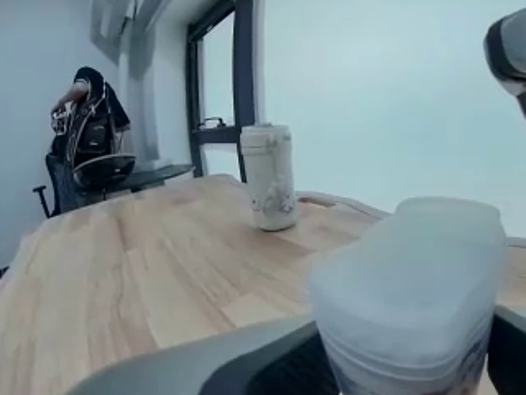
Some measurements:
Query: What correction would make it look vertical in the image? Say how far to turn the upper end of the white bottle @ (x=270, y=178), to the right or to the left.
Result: turn it 9 degrees right
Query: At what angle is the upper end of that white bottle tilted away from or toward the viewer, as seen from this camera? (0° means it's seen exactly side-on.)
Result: 13 degrees toward
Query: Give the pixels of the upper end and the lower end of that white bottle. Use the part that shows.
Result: (x=263, y=124) and (x=279, y=230)
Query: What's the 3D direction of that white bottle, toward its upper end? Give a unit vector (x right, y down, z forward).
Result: x=-0.18, y=-0.94, z=-0.28
